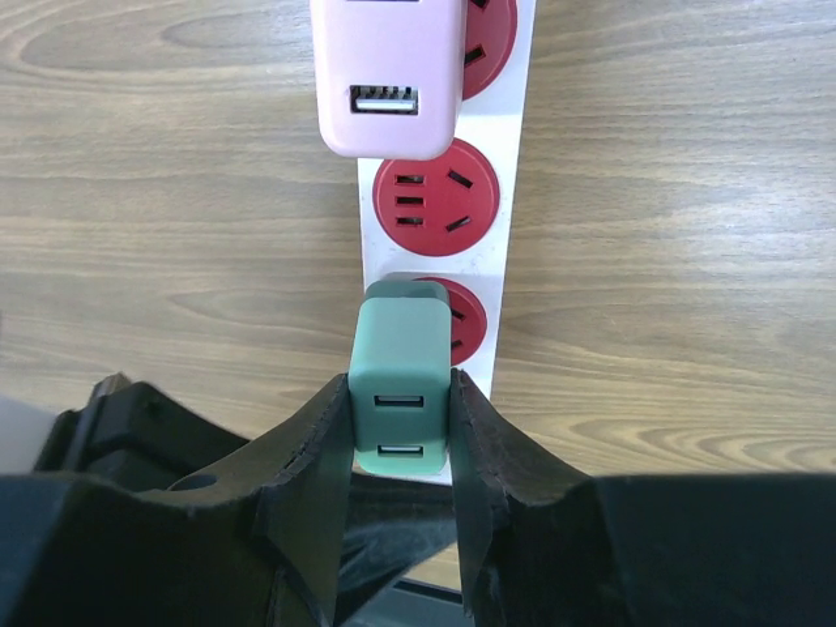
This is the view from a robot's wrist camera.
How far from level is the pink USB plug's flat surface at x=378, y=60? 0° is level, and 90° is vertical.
16°
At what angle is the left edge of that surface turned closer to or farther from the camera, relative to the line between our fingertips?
farther by 2°
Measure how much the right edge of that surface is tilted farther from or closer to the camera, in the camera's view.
closer by 6°
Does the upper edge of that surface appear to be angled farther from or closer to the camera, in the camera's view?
closer
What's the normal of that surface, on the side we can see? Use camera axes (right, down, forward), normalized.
(-0.03, 0.57, -0.82)
